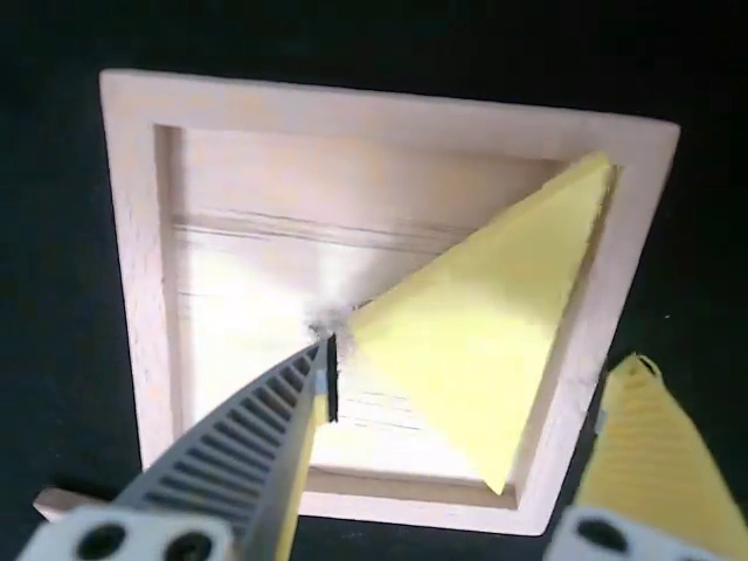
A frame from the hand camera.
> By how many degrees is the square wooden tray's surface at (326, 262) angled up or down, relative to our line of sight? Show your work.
Normal (right, down, forward): x=-0.03, y=0.42, z=-0.91
Result: down by 23°
